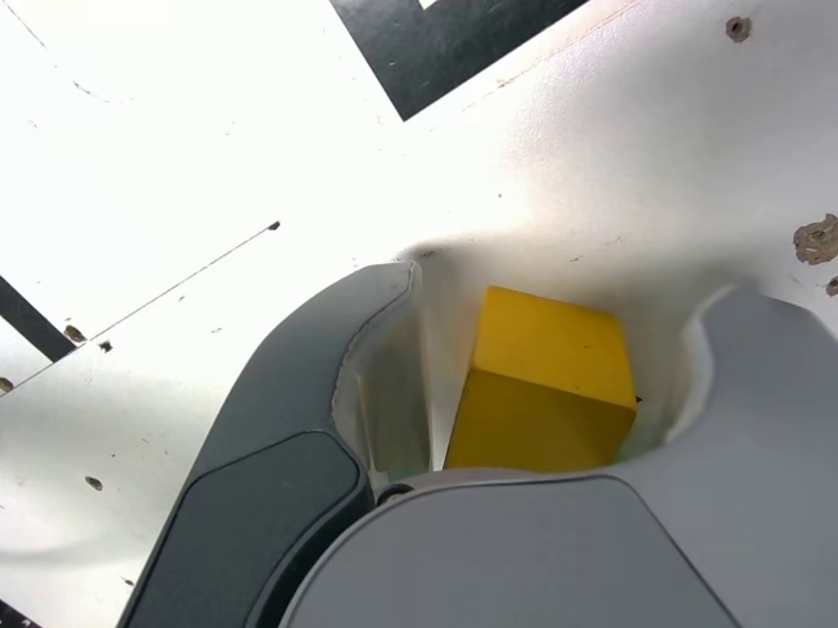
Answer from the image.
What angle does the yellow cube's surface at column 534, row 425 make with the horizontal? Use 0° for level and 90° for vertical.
6°

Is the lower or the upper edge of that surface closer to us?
Upper

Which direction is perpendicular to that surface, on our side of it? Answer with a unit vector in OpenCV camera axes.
(-0.19, 0.44, -0.88)

